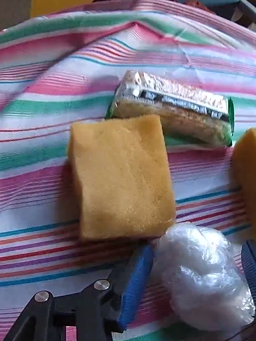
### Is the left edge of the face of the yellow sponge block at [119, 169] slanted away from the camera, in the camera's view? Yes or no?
No

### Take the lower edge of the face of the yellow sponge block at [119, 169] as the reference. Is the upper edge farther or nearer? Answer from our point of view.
Farther

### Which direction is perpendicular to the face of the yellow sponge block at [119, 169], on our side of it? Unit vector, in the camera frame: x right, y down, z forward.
[0.22, -0.37, -0.90]

